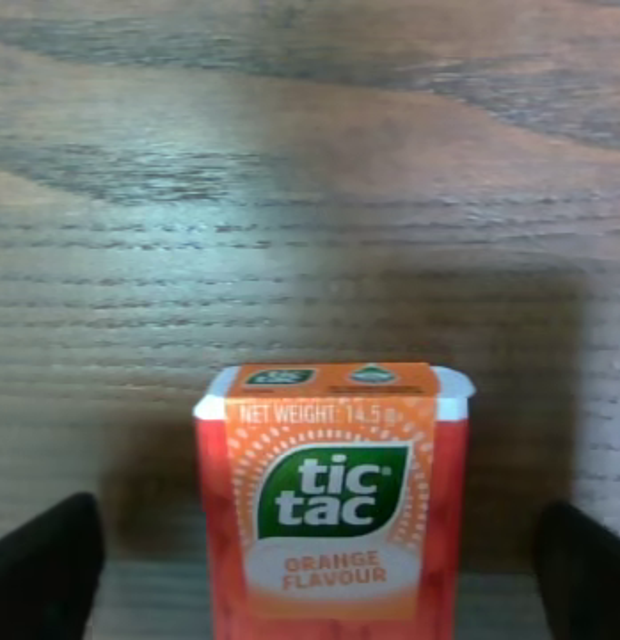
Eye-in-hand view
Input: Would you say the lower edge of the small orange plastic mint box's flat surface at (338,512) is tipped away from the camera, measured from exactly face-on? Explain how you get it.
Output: Normal (right, down, forward): x=-0.04, y=0.21, z=-0.98
Result: yep
